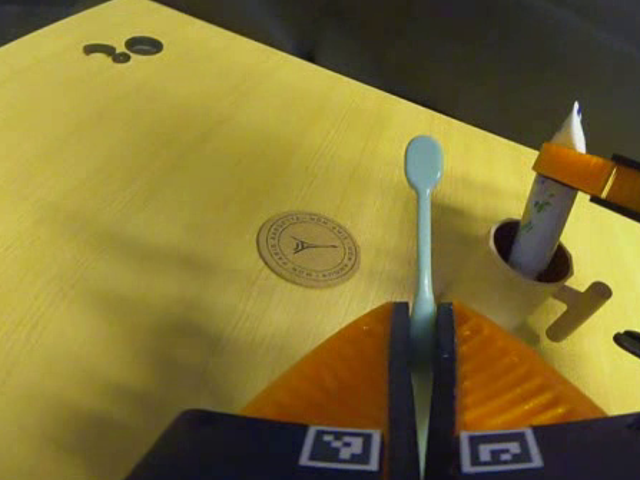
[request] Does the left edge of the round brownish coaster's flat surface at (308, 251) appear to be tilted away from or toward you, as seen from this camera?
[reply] Toward.
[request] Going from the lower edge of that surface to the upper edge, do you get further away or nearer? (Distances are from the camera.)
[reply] Further away.
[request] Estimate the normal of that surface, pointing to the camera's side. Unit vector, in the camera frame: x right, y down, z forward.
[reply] (0.24, -0.61, -0.76)
